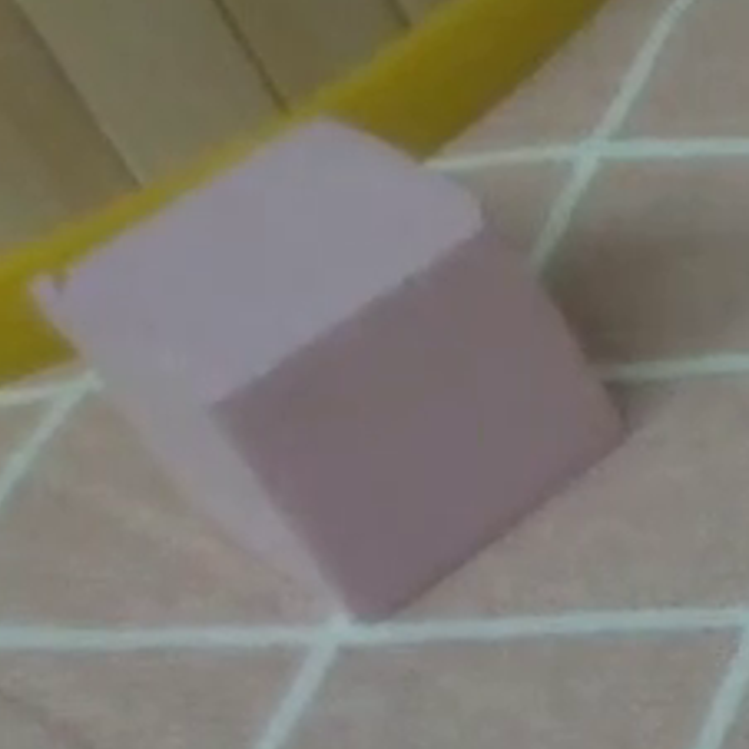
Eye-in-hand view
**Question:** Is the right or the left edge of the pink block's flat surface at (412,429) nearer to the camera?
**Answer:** The left edge.

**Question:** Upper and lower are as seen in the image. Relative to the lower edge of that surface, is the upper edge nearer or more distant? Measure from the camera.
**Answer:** Nearer.

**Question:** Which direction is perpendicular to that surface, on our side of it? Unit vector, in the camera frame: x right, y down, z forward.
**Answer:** (0.50, 0.38, -0.78)

